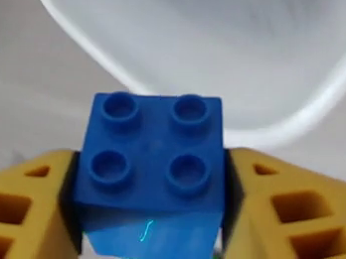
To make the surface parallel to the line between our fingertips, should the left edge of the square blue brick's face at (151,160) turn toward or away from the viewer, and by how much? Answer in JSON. {"turn": "away", "degrees": 1}
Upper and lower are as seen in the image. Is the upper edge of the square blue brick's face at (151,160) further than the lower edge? Yes.
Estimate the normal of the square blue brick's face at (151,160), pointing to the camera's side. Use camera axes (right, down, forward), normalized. x=0.03, y=-0.56, z=-0.83
